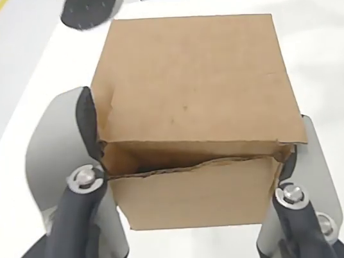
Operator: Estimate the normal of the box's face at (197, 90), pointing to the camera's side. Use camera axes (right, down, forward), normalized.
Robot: [-0.09, -0.60, -0.79]
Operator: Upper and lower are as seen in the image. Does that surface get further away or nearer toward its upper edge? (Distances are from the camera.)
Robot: Further away
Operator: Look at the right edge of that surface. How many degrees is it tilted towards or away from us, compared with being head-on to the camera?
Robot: Towards by 2°
